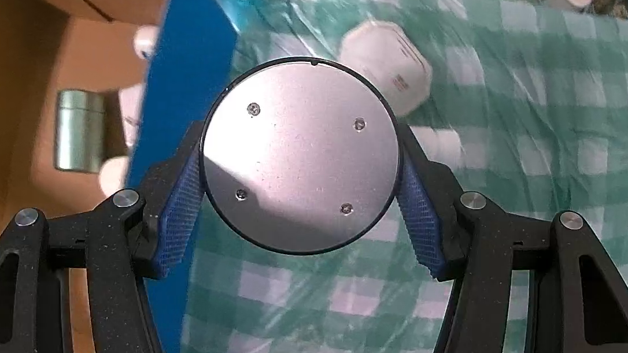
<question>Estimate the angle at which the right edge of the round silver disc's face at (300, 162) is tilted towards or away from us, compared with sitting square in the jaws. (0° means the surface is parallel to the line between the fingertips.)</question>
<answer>1 degree towards us</answer>
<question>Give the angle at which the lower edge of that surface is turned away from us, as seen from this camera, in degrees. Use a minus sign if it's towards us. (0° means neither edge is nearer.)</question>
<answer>7</answer>
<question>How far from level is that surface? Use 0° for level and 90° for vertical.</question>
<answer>9 degrees</answer>
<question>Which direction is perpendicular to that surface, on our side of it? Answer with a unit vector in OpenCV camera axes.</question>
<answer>[0.02, 0.16, -0.99]</answer>
